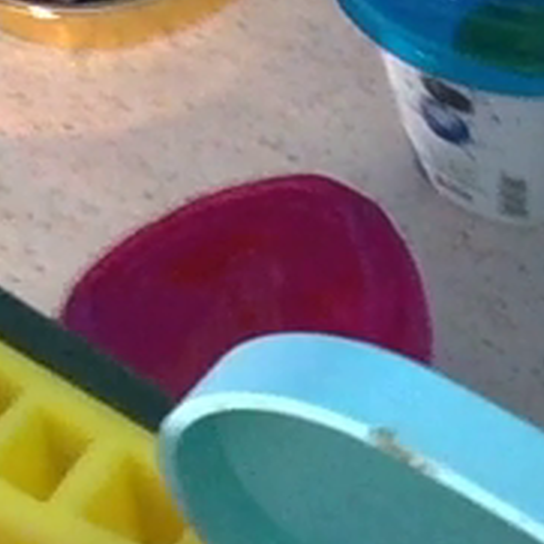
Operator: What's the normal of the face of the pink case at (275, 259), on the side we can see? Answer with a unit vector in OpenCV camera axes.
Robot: [-0.12, -0.36, -0.92]
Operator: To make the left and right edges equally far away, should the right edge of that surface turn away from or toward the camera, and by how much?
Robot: Turn it 7 deg away from the camera.
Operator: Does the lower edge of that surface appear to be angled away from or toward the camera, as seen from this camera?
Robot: Toward.
